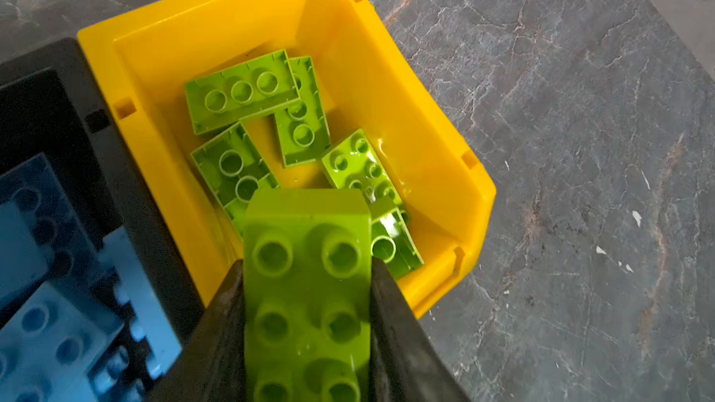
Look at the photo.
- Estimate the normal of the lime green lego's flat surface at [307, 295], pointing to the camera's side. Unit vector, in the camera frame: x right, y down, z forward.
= [0.13, 0.28, -0.95]
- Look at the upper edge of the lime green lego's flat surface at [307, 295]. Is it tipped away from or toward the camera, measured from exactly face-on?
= toward
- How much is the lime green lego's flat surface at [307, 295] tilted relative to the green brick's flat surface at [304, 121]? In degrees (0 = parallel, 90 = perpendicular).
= 22°
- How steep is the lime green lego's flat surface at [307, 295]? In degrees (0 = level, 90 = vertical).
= 22°
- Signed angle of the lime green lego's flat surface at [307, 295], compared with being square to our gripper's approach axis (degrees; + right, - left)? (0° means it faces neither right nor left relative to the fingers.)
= -1
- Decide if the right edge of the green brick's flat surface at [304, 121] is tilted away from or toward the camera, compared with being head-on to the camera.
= away
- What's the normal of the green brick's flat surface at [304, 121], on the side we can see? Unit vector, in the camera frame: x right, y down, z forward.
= [0.34, -0.03, -0.94]
